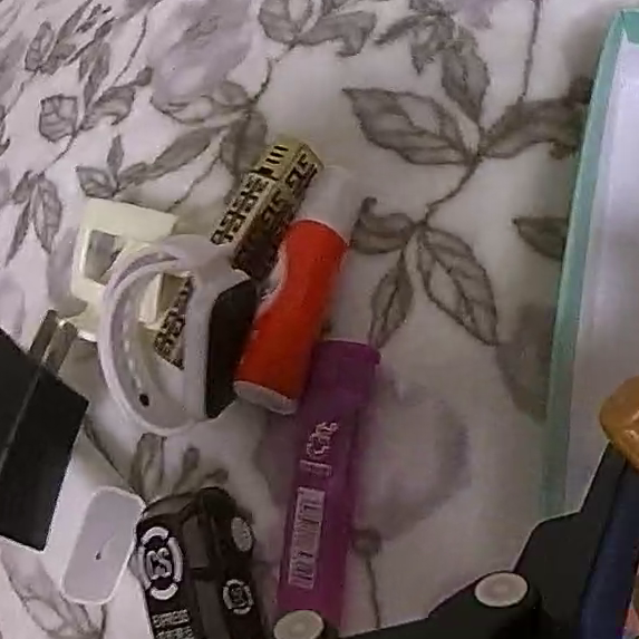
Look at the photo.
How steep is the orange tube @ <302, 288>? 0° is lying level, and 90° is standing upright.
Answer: 6°
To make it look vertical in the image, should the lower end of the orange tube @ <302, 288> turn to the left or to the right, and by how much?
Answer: turn it 19° right
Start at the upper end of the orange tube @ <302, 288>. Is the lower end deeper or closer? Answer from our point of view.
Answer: closer
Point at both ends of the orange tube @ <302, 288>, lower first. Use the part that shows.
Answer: <266, 408> and <347, 171>
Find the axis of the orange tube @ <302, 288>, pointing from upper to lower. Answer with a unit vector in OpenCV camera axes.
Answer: (-0.30, 0.88, -0.36)
